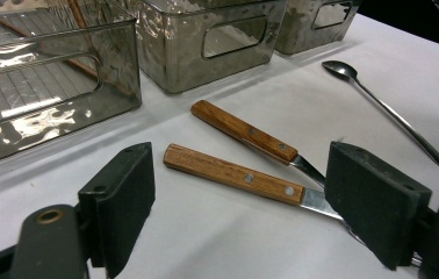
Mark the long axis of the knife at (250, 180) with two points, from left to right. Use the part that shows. (165, 152) and (344, 211)
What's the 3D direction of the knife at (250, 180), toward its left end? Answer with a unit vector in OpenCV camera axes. [-0.95, -0.29, 0.14]
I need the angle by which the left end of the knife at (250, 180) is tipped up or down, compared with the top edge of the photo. 18 degrees up.
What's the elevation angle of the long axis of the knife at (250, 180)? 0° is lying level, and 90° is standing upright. 1 degree.
